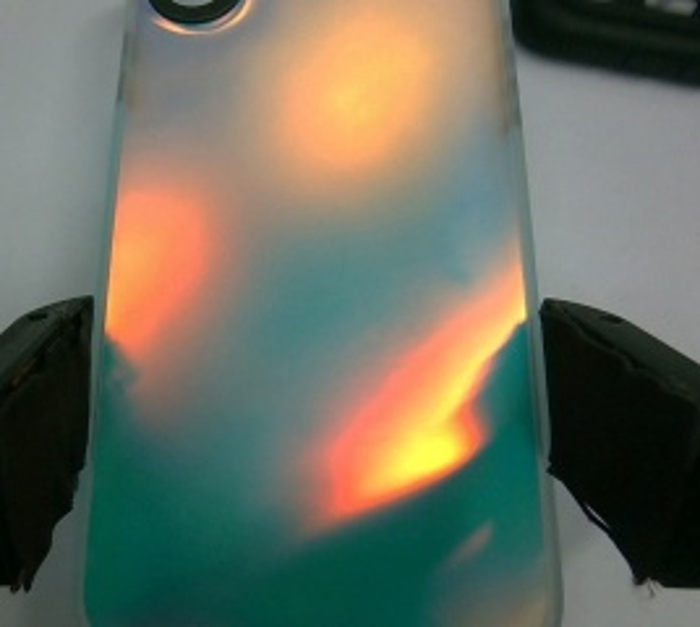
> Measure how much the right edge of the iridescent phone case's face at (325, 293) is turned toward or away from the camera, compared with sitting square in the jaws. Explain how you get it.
Normal (right, down, forward): (0.13, -0.24, -0.96)
Line between the fingertips: (0.99, 0.00, 0.15)
Result: Toward by 1°.
